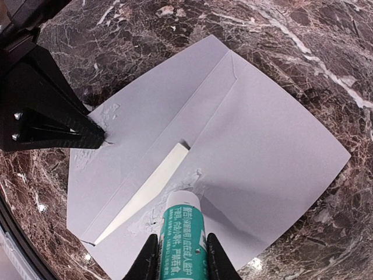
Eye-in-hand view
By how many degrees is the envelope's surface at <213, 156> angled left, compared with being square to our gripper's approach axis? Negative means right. 19
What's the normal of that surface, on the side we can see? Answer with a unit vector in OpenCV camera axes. x=-0.27, y=-0.03, z=-0.96
